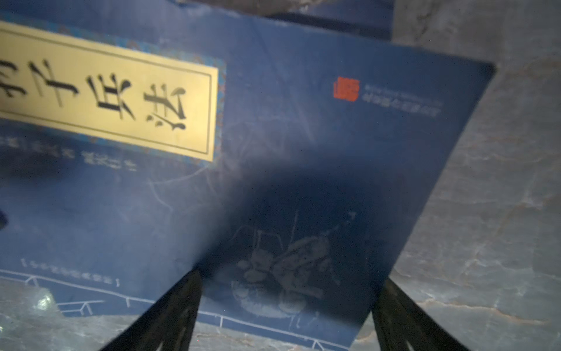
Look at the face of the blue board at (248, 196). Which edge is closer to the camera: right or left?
the right edge
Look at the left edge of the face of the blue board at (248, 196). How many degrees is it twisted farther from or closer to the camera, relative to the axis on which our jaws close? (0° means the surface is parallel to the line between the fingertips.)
6 deg farther from the camera
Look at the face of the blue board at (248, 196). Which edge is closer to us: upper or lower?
the upper edge
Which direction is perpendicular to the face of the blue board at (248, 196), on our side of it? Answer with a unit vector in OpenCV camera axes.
x=-0.10, y=0.39, z=-0.92
